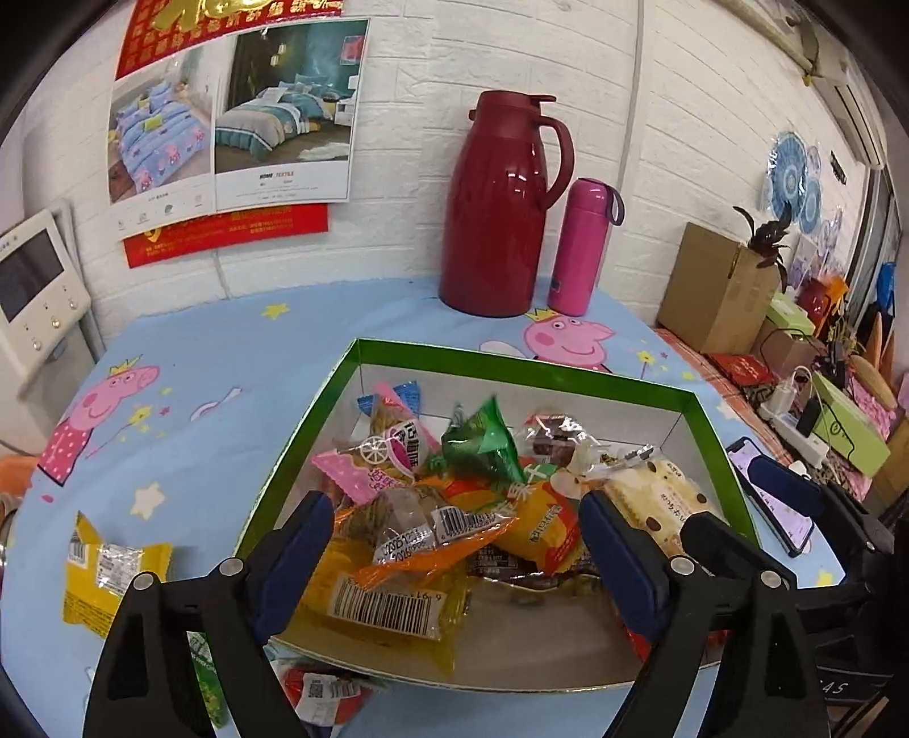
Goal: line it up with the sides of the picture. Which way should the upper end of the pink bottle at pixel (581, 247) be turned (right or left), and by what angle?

Turn it left by 16°.

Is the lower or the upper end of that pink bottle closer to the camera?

The upper end.

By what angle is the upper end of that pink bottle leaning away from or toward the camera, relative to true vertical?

0°.

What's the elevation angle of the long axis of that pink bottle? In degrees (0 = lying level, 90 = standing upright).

87°.

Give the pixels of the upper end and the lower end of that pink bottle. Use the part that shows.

(599, 181) and (561, 313)

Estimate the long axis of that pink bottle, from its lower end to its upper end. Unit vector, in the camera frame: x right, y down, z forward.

x=0.12, y=-0.79, z=-0.60

